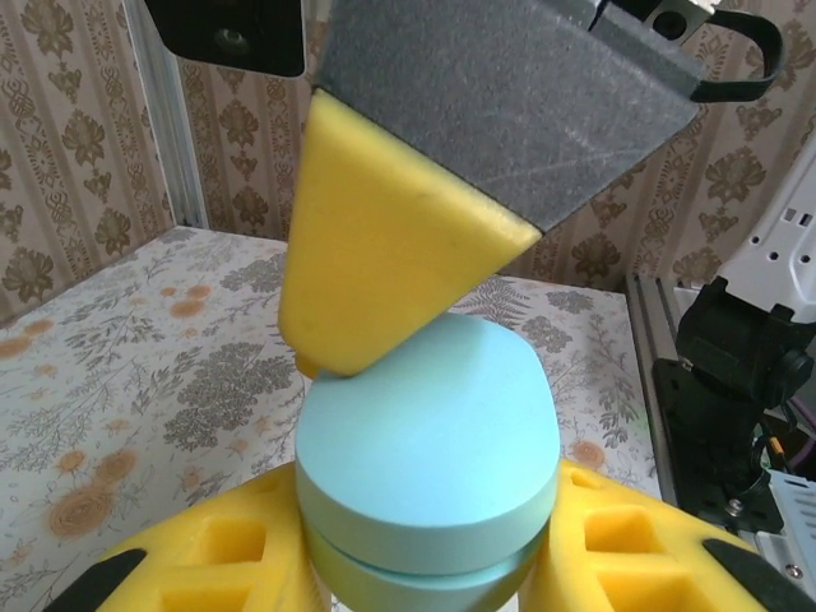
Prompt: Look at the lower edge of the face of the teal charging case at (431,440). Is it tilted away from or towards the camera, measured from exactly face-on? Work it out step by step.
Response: Normal (right, down, forward): (-0.01, -0.84, -0.54)
Result: Towards.

